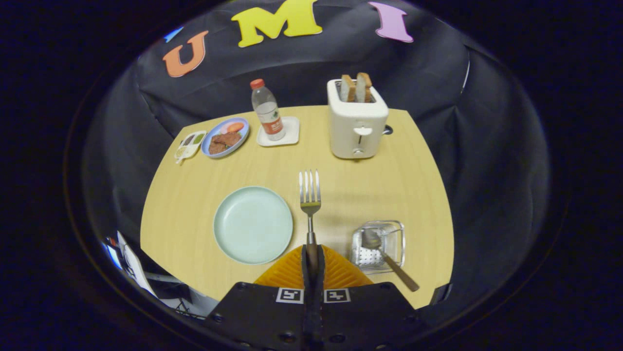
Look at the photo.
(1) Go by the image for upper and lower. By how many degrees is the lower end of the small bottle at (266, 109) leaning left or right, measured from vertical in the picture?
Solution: 20° right
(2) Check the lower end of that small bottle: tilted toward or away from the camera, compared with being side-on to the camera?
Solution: away from the camera
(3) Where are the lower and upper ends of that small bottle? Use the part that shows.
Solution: (278, 139) and (255, 79)
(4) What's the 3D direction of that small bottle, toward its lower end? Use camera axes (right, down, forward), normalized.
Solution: (0.11, 0.54, 0.83)
